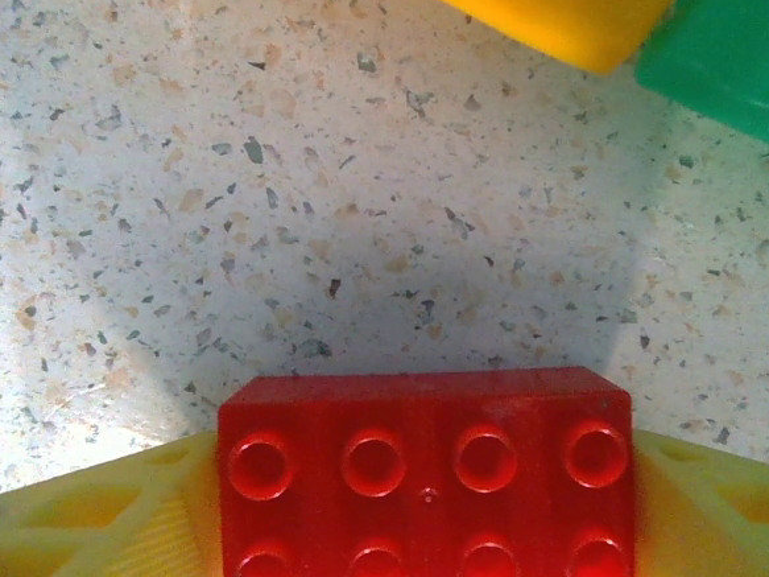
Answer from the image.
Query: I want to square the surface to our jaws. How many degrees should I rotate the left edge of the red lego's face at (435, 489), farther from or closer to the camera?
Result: Turn it 1° farther from the camera
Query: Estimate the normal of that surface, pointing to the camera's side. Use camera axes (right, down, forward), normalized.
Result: (-0.05, -0.02, -1.00)
